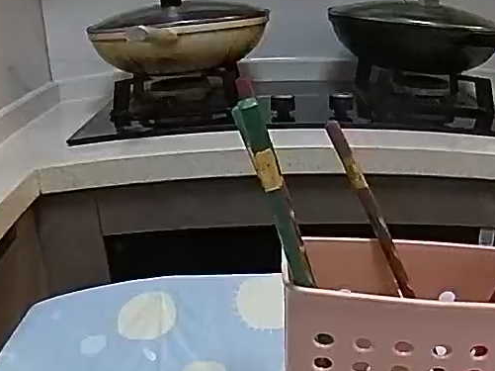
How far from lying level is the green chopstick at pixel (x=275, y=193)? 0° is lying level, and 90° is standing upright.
68°
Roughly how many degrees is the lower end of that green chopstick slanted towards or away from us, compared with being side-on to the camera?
37° away
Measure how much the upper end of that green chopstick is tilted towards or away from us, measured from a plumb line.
17° towards
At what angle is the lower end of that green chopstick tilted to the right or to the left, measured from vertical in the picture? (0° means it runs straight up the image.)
18° right
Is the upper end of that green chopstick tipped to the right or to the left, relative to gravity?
left
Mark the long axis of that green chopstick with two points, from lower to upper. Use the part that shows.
(x=306, y=288) and (x=243, y=99)
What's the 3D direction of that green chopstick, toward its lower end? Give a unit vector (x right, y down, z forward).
x=0.28, y=0.78, z=0.56
